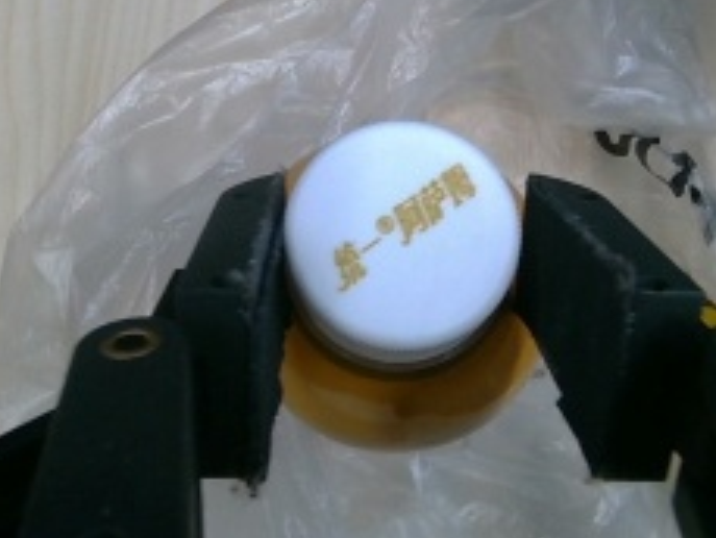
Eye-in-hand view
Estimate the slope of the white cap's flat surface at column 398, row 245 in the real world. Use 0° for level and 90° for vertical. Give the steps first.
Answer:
Normal (right, down, forward): [0.01, -0.23, -0.97]
Up: [-0.02, -0.18, -0.98]
Result: 3°
